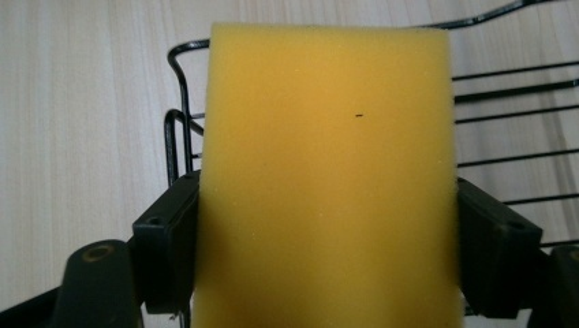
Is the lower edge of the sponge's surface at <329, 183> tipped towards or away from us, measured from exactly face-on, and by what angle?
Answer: 2° towards us
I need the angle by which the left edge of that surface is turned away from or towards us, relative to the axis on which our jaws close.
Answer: 0°
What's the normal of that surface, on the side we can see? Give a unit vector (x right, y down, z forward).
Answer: (0.00, -0.09, -1.00)
